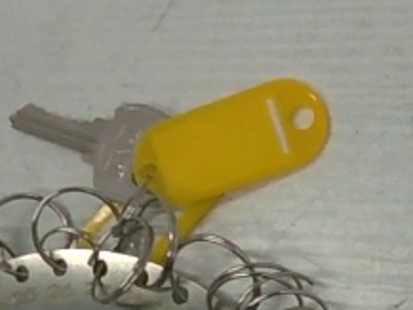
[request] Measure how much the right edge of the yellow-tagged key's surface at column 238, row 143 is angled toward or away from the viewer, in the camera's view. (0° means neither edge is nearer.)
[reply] 15° toward
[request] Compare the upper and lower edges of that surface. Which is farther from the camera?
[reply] Upper
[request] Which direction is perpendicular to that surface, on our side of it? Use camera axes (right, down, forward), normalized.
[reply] [-0.30, -0.17, -0.94]
